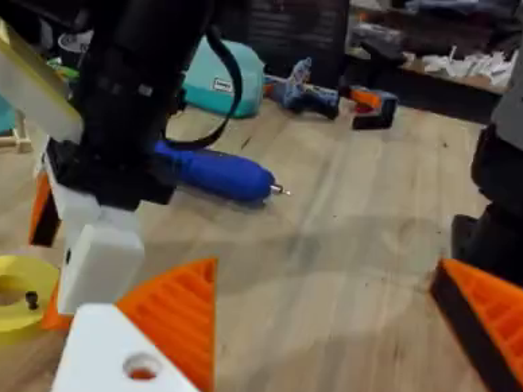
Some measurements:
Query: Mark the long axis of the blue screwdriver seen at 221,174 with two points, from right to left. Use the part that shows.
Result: 288,196 and 153,152
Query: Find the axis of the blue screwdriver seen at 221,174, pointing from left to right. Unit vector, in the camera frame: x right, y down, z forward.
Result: (0.93, 0.31, -0.17)
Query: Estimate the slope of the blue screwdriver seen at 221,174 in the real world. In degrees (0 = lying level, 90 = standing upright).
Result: 1°
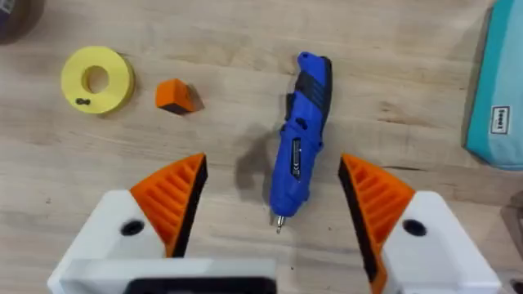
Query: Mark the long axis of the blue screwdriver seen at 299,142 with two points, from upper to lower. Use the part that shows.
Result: 320,54 and 279,229
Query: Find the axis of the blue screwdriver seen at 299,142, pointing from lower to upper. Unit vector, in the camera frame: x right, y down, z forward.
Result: (0.24, -0.97, 0.05)
